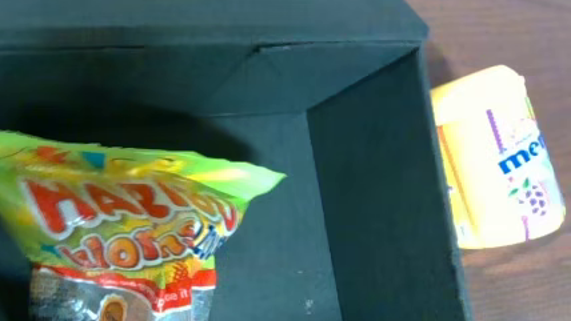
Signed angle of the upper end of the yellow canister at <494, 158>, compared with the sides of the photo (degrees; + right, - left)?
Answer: -13
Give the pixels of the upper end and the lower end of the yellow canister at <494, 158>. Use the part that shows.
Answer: <473, 73> and <514, 244>
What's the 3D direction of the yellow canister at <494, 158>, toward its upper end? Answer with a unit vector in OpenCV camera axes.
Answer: [-0.27, -0.96, -0.01]
